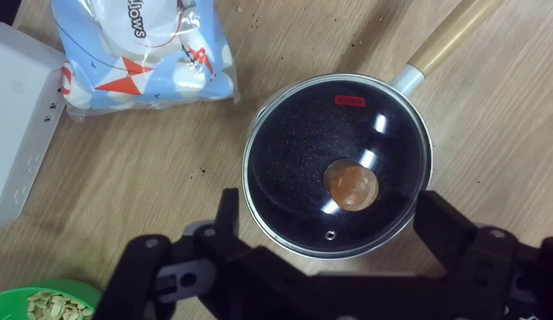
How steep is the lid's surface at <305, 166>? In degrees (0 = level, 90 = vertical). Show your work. Normal (right, down, forward): [-0.04, 0.21, -0.98]
Up: [0.11, 0.23, -0.97]
Result: 8 degrees.
